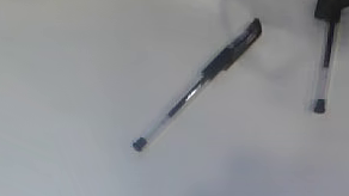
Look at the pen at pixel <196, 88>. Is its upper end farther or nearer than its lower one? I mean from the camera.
Farther.

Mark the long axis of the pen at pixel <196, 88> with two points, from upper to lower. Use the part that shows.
<260, 22> and <136, 150>

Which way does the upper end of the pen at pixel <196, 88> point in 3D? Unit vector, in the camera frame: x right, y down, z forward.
[0.66, -0.67, 0.35]

